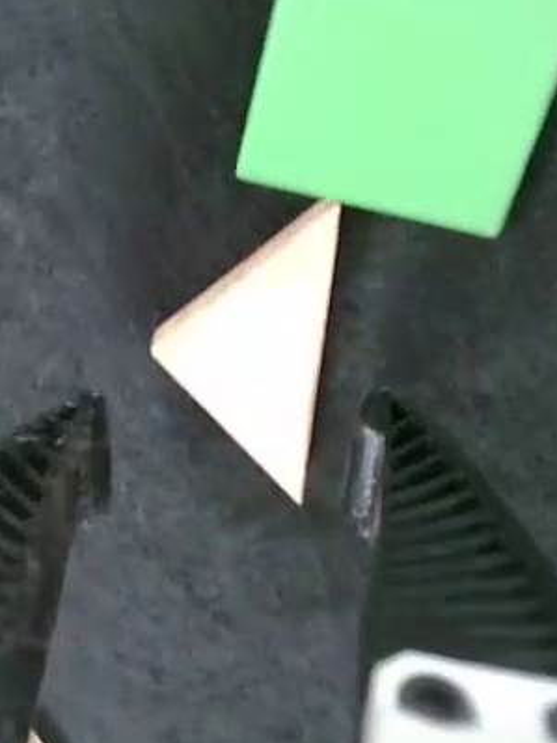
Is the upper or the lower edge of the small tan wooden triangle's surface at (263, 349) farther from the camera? The lower edge
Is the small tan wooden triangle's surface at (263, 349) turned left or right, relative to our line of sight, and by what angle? Left by 1°
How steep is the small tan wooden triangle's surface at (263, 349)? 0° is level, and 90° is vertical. 2°
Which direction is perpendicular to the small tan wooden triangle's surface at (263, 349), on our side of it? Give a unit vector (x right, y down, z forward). x=0.00, y=0.47, z=-0.88
